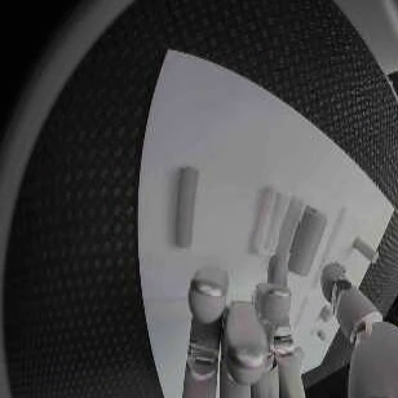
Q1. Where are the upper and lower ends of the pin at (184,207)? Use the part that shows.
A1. (189,167) and (181,247)

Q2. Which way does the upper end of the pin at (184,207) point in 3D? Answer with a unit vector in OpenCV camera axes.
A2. (0.14, -0.96, -0.26)

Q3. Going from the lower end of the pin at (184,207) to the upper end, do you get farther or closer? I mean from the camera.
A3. closer

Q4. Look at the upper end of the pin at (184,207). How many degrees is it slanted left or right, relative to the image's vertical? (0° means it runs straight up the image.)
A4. 6 degrees right

